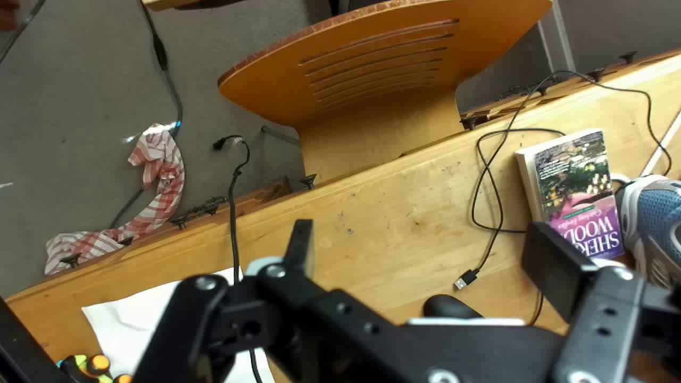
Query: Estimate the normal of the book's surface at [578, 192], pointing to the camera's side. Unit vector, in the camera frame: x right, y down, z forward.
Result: [0.17, 0.13, -0.98]
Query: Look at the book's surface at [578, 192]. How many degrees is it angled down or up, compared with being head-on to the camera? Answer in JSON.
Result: {"direction": "down", "degrees": 10}
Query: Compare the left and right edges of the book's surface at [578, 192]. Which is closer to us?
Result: the left edge
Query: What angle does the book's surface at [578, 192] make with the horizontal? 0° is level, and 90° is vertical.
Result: 10°
